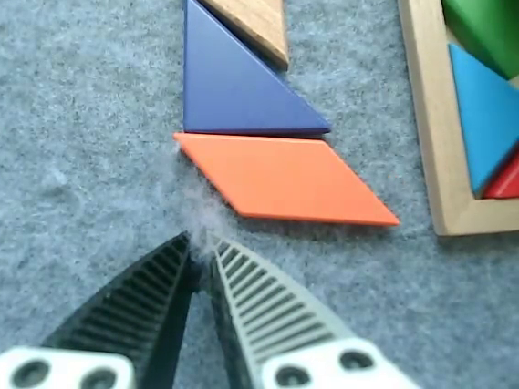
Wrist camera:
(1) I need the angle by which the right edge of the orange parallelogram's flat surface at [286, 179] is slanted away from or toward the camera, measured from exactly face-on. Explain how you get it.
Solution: Normal (right, down, forward): (0.03, -0.09, -1.00)
Result: 5 degrees away
